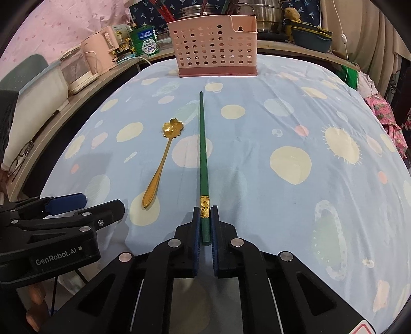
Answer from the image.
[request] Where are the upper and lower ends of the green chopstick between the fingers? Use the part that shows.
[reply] (201, 91) and (206, 246)
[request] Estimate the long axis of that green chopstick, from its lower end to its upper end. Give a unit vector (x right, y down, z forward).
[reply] [-0.04, -0.77, 0.64]
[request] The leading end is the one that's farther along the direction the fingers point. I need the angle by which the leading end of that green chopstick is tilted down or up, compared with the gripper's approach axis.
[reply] 37° up
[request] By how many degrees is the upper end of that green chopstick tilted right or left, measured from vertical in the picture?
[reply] 2° left
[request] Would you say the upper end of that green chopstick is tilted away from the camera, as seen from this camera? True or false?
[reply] true
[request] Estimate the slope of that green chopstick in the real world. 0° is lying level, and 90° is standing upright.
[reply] 2°
